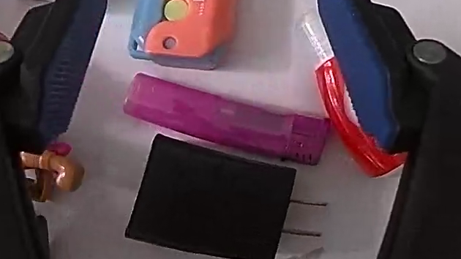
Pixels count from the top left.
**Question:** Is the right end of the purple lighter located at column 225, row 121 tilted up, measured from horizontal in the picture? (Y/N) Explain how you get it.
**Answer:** Ends: right column 325, row 146; left column 128, row 88
Result: N

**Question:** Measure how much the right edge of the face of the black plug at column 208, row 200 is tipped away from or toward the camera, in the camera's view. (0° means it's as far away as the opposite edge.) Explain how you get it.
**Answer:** Normal (right, down, forward): [0.05, -0.09, -0.99]
Result: 0°

